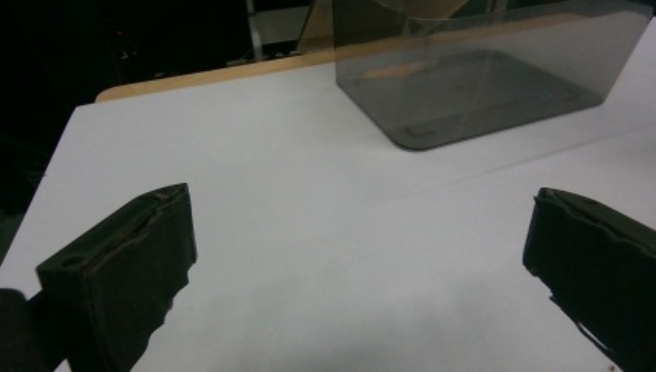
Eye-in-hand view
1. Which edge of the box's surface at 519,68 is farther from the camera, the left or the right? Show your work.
Normal (right, down, forward): [0.34, 0.60, -0.73]
Result: the right edge
